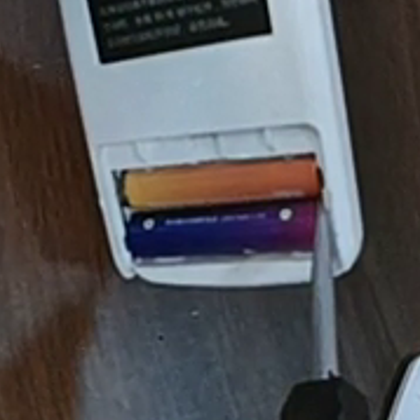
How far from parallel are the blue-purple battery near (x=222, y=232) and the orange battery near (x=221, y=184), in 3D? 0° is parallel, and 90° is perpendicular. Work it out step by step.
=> Ends: right (x=317, y=225); left (x=127, y=239)
Axis, left to right (right, down, forward): x=0.89, y=-0.08, z=-0.45
Other ends: right (x=320, y=175); left (x=123, y=192)
Other axis, left to right: x=0.90, y=-0.07, z=-0.42
Result: 2 degrees
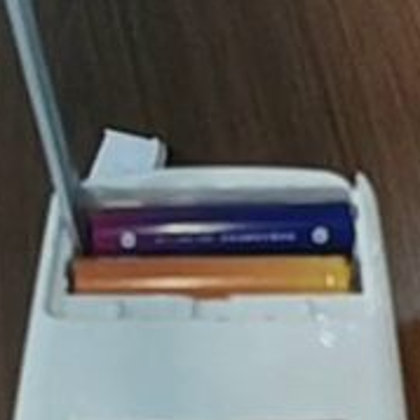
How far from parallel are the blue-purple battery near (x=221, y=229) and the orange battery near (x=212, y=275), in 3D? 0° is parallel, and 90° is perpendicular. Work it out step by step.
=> Ends: left (x=90, y=233); right (x=353, y=226)
Axis, right to left (right, down, forward): x=-1.00, y=0.03, z=0.04
Other ends: right (x=350, y=275); left (x=73, y=274)
Other axis, left to right: x=1.00, y=0.00, z=-0.01
Result: 2 degrees
